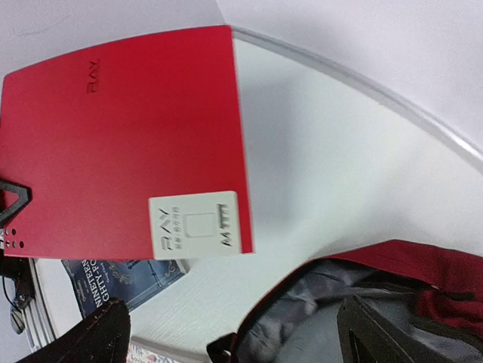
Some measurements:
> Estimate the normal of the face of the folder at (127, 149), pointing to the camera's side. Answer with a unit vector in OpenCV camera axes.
x=0.01, y=-0.07, z=-1.00
